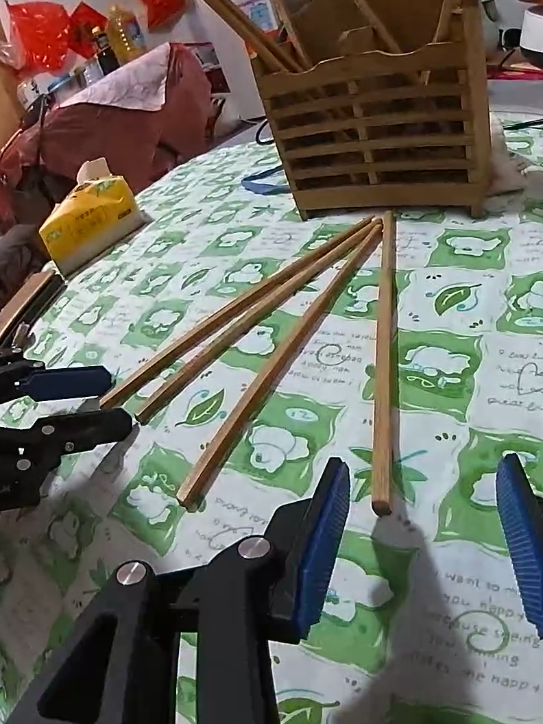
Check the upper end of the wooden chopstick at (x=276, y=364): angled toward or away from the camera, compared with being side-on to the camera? Away.
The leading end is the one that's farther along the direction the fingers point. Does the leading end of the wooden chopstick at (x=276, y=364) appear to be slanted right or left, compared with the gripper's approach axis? Right.
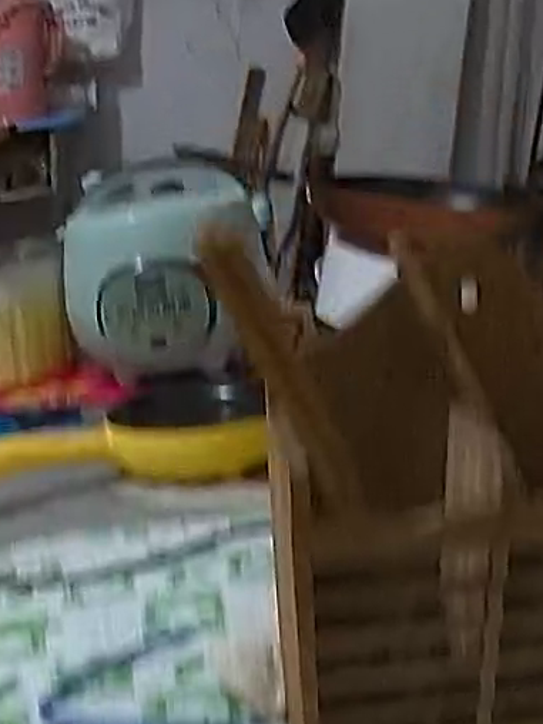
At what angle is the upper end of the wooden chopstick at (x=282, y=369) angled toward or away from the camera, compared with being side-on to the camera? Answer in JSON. {"direction": "toward", "degrees": 24}
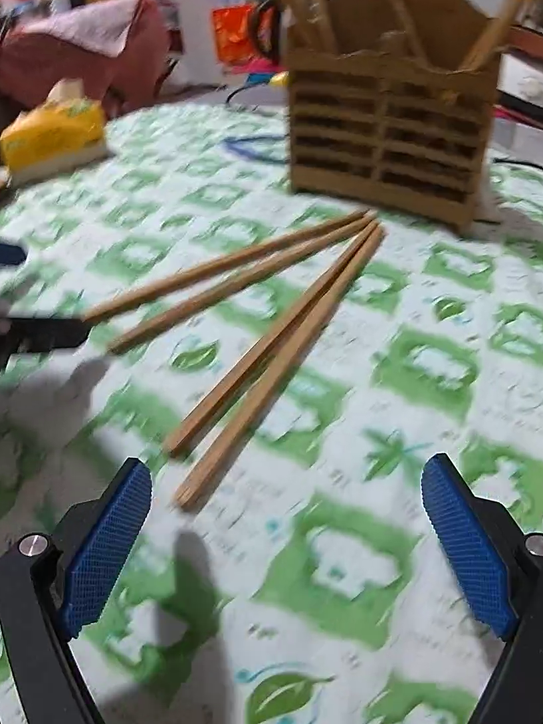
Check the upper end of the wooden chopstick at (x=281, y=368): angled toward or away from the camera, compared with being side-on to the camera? Away.
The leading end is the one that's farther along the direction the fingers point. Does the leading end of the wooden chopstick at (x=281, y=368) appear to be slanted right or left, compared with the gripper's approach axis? Right.
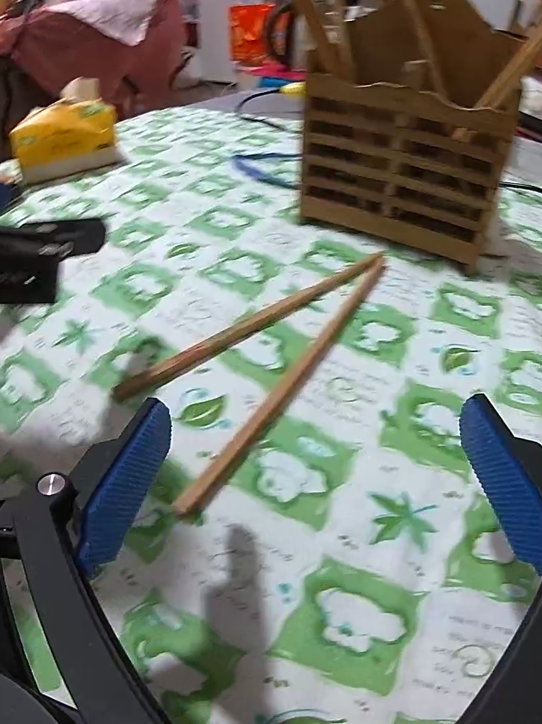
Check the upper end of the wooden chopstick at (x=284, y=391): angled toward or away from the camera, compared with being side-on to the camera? Away.
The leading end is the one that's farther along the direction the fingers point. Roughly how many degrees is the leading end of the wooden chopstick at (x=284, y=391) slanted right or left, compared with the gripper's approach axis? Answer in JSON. {"direction": "right", "degrees": 30}
